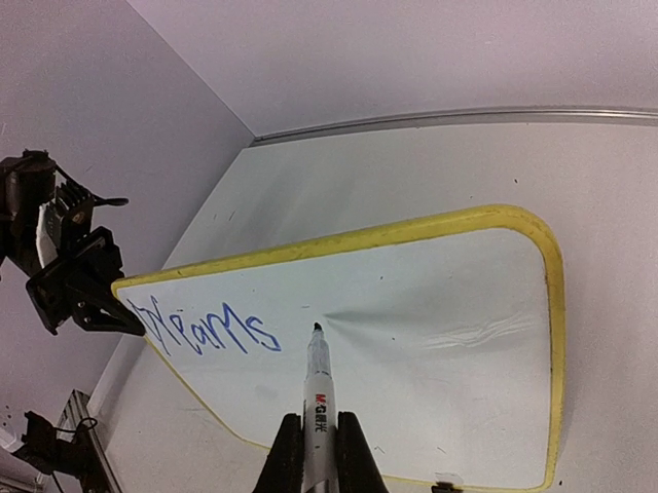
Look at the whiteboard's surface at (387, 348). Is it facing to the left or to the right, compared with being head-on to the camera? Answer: left
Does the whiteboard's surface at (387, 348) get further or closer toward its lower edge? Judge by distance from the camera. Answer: further
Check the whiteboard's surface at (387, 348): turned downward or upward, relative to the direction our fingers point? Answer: down
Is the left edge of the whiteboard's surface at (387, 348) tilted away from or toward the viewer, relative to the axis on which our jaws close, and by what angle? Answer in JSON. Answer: {"direction": "away", "degrees": 25}
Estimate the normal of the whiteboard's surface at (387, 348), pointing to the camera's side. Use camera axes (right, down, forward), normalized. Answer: [-0.40, 0.54, -0.74]
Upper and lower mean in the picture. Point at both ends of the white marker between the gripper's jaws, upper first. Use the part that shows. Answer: (318, 322) and (321, 492)
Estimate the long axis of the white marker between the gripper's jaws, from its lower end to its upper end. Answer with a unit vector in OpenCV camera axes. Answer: [-0.03, -0.24, 0.97]
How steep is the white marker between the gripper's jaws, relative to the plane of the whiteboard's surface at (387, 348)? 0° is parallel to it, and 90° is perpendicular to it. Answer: 57°
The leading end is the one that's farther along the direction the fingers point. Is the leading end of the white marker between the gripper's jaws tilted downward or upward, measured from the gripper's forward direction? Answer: down
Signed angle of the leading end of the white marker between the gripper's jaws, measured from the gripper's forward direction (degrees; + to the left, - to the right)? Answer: 1
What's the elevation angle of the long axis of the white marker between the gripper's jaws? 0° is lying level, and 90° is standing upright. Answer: 29°
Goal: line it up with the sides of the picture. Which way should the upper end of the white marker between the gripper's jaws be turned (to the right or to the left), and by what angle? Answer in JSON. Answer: {"turn": "right", "degrees": 1}
